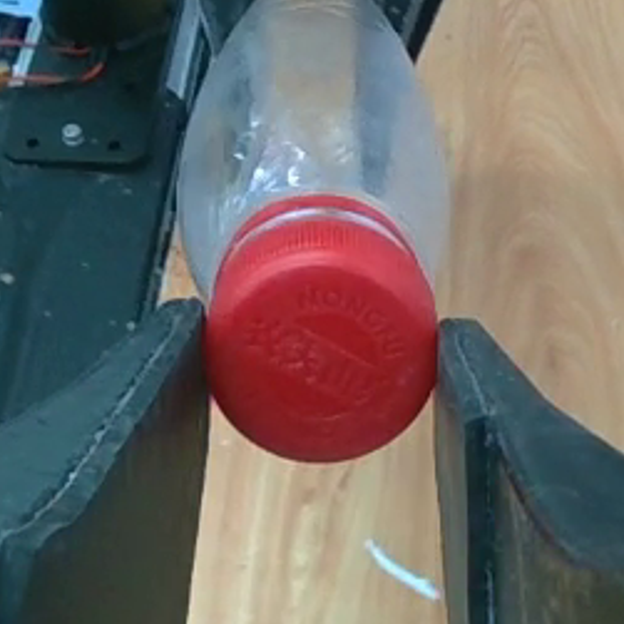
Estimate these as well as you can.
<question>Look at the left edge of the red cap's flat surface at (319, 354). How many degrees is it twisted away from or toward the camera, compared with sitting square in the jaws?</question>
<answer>1 deg toward the camera</answer>
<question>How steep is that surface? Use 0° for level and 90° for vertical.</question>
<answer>53 deg</answer>
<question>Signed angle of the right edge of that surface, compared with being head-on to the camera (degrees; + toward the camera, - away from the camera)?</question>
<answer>2</answer>
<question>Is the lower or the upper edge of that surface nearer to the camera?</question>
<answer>the upper edge</answer>
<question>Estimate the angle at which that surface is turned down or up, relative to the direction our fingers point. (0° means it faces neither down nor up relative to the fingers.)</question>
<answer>36 deg up</answer>
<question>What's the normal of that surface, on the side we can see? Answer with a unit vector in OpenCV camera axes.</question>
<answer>[-0.04, 0.34, -0.94]</answer>
